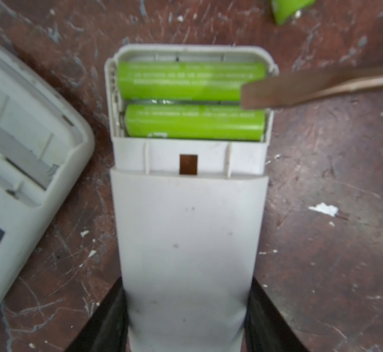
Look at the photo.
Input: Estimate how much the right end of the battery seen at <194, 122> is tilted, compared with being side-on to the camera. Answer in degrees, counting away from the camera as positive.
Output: -6
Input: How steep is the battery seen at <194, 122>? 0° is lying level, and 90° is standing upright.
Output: 1 degree.
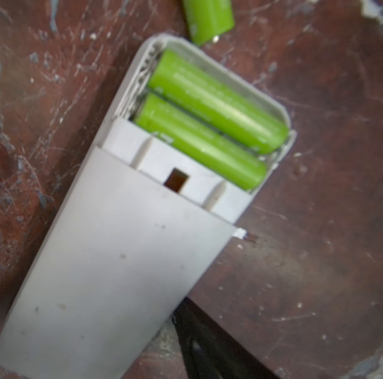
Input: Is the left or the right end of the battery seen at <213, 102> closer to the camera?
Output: The left end.
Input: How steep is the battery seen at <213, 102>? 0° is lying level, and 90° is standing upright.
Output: 1 degree.
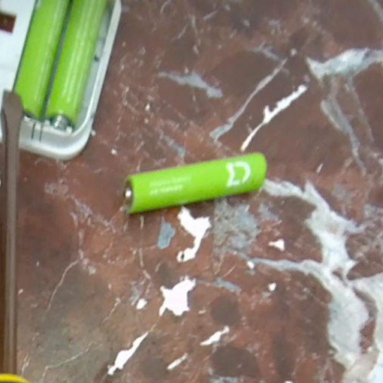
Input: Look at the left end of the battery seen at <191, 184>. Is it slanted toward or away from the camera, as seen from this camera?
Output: Toward.
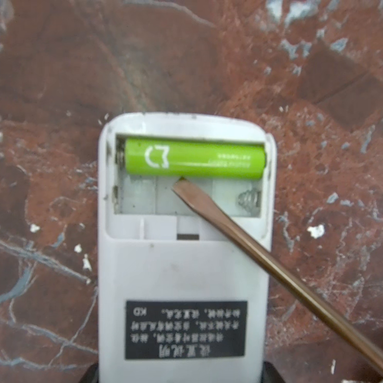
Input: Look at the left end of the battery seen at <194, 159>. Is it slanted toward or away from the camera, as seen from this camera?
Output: Toward.
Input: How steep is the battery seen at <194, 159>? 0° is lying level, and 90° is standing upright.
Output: 2 degrees.
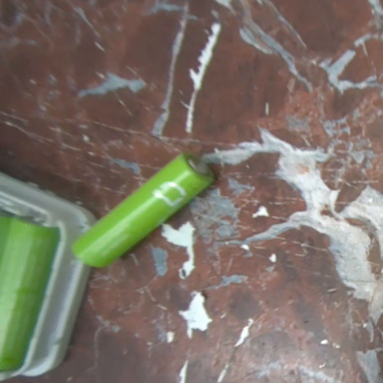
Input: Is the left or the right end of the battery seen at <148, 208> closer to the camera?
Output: The right end.
